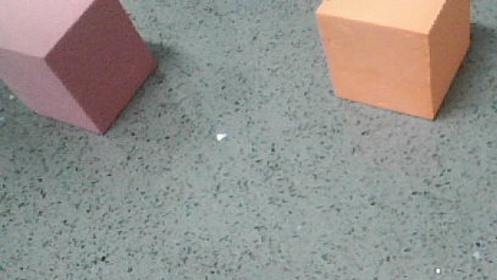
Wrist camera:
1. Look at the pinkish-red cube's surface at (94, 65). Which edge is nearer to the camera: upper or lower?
Upper.
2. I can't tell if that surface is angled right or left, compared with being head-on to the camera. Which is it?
Right.
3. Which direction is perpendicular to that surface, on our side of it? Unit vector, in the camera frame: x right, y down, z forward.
(0.80, 0.24, -0.55)
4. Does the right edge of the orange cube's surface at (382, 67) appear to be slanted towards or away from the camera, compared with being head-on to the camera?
Towards.
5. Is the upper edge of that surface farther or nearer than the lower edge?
Nearer.
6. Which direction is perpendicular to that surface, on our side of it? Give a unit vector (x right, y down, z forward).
(-0.47, 0.75, -0.47)
